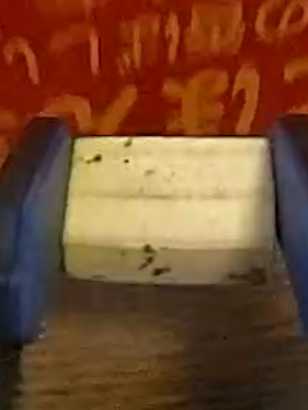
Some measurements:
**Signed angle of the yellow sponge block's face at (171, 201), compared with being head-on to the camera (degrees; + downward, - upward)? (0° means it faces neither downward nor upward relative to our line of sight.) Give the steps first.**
Normal (right, down, forward): (-0.03, -0.58, -0.82)
Result: -35

